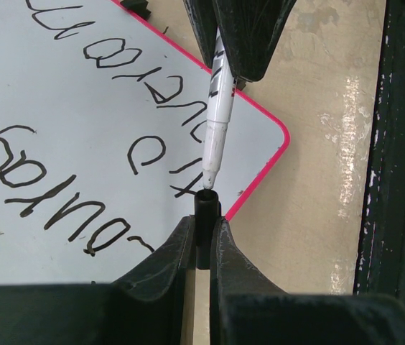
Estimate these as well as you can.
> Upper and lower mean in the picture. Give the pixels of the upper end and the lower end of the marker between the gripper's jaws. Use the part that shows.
(225, 30) and (210, 189)
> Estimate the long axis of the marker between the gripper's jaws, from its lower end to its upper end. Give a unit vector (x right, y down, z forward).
[0.08, -0.93, -0.36]
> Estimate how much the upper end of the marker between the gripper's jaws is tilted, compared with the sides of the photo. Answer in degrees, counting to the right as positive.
6
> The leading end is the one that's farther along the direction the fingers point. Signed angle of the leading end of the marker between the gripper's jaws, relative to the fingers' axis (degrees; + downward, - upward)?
-63
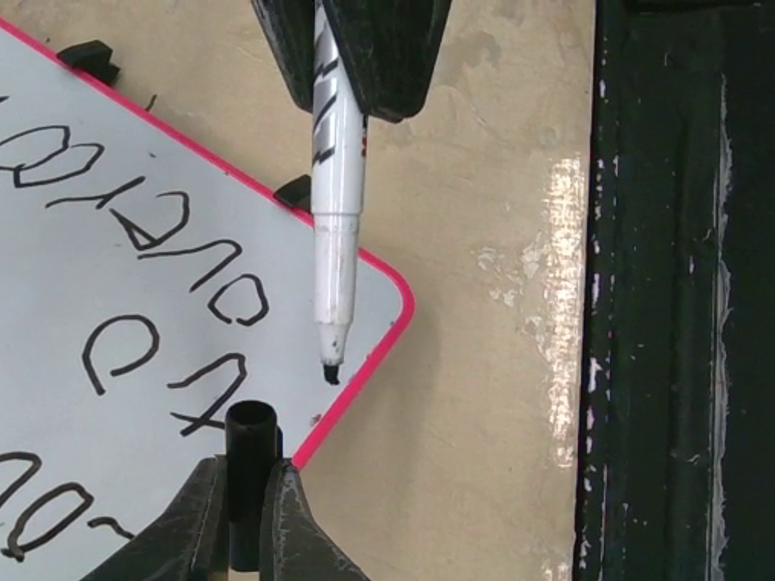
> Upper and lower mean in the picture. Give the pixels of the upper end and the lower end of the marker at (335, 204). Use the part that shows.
(335, 0) and (335, 384)
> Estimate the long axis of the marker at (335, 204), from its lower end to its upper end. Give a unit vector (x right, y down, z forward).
[0.01, -0.99, -0.16]
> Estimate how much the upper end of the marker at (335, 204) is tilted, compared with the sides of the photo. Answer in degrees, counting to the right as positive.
0
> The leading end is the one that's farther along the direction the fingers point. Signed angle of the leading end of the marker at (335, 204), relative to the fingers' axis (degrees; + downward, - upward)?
-58
